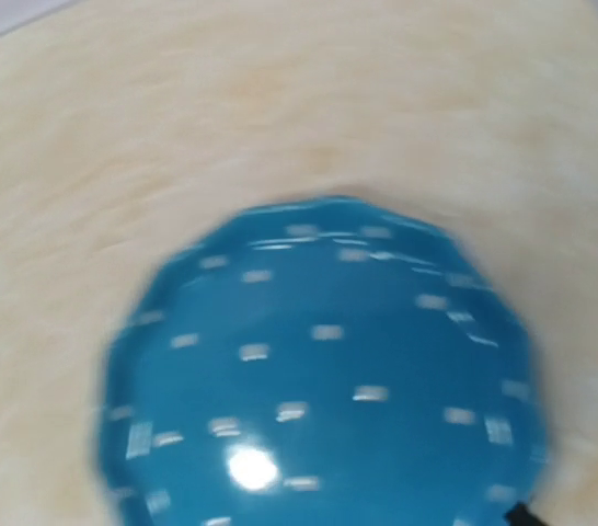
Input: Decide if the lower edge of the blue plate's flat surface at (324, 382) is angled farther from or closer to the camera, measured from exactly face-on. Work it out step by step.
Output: Normal (right, down, forward): x=-0.25, y=-0.39, z=-0.88
Result: Closer to the camera.
